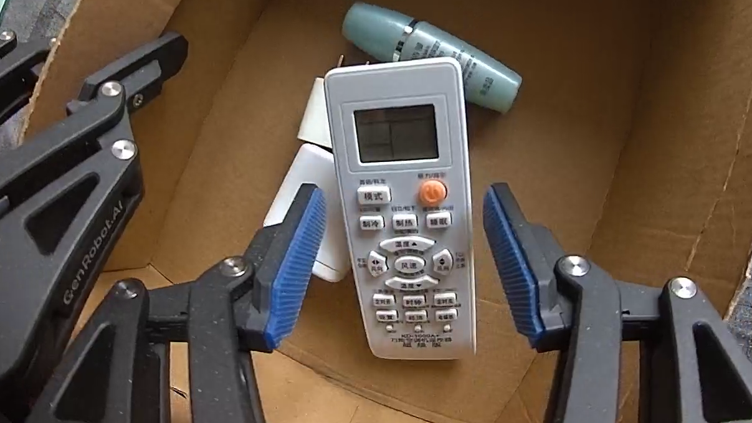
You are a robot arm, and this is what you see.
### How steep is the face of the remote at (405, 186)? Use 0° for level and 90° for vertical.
21°

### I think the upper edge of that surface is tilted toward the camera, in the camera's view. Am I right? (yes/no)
yes

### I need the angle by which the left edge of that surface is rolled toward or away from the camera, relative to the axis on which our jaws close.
away by 7°

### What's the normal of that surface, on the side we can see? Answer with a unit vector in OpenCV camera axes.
x=-0.19, y=0.41, z=-0.89

